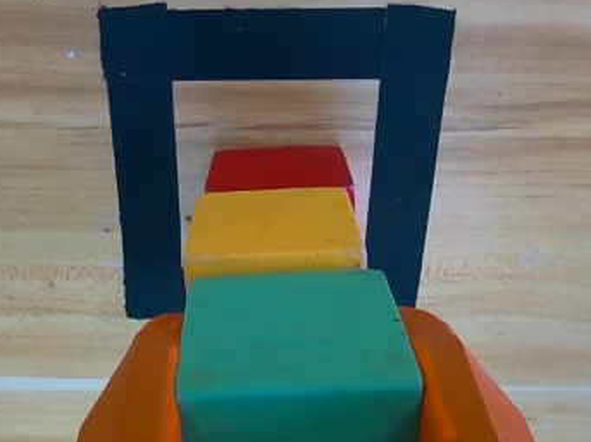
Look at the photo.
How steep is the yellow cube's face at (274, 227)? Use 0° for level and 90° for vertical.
82°
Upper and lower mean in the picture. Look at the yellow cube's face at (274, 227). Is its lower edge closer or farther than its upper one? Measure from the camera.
closer
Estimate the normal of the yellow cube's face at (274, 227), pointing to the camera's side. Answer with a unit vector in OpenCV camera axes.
x=0.02, y=-0.88, z=-0.48
